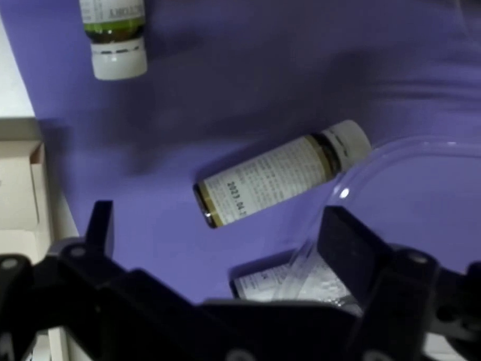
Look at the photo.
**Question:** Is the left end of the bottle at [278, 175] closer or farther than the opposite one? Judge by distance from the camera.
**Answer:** Closer

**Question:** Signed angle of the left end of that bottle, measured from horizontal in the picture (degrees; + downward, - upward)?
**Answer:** 24

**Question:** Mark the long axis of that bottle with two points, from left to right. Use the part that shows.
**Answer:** [201, 209] and [366, 137]

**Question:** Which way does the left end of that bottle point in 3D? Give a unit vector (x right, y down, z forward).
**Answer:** (-0.91, 0.41, -0.07)

